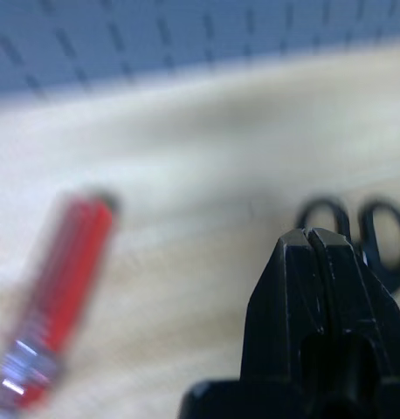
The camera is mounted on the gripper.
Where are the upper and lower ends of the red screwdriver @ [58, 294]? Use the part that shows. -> [96, 195] and [10, 418]
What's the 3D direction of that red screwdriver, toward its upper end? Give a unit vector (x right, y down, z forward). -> [0.23, -0.92, 0.32]
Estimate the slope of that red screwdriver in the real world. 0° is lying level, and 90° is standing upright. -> 3 degrees
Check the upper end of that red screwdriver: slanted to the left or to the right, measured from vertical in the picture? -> To the right
